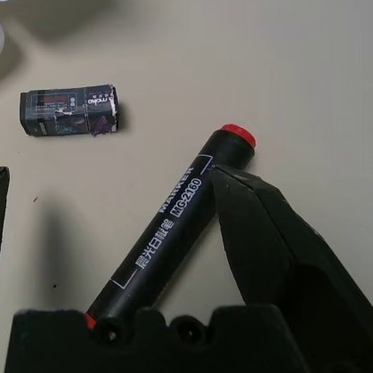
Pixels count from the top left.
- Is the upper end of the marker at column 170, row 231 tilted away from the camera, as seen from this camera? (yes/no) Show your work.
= Ends: upper column 236, row 125; lower column 102, row 339
Axis, lower to upper (right, down, forward): [0.49, -0.80, 0.35]
Result: Yes.
